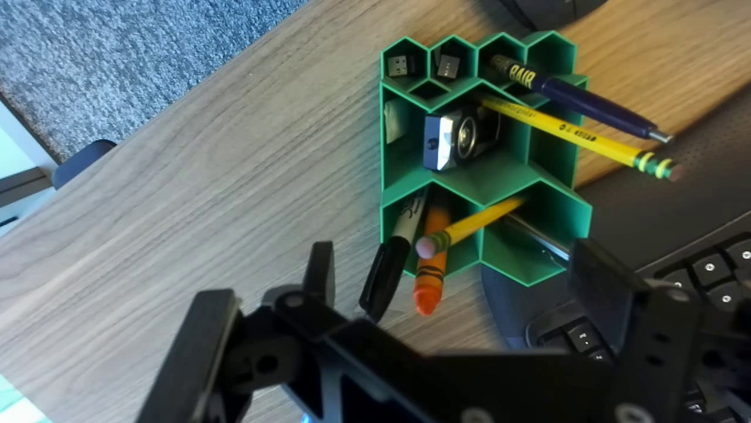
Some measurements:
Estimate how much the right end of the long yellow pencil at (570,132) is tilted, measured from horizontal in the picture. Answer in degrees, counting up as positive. -21
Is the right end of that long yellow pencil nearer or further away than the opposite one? Nearer.
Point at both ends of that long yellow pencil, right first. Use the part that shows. (680,175) and (476,95)
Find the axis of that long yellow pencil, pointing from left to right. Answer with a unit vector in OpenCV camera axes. [0.39, 0.44, -0.81]
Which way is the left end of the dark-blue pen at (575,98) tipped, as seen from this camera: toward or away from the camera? Away from the camera.
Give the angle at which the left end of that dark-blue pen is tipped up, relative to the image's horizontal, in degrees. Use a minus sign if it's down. 24
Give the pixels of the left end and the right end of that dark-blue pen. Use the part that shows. (490,60) and (670,140)
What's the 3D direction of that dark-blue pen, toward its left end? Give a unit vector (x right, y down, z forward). [-0.38, -0.53, 0.76]
